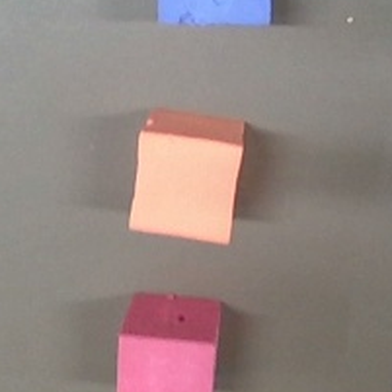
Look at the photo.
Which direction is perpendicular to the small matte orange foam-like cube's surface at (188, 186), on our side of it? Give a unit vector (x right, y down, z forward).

x=-0.08, y=0.31, z=-0.95

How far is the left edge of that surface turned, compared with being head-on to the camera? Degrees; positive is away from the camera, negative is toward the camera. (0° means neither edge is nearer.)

5

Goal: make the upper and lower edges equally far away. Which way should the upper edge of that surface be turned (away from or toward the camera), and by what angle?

turn it 17 deg away from the camera

